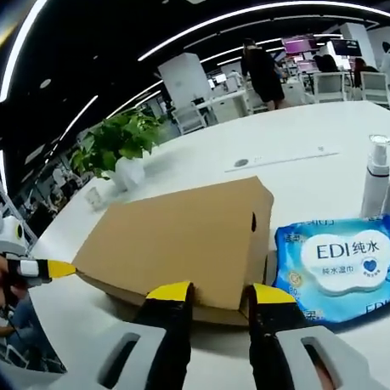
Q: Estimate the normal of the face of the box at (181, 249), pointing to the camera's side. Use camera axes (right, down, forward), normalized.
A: x=-0.43, y=-0.74, z=-0.52
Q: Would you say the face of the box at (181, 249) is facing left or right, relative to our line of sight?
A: Left.
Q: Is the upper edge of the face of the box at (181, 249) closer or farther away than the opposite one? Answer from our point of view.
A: Farther away.
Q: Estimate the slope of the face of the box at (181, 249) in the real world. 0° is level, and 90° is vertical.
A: 3°.
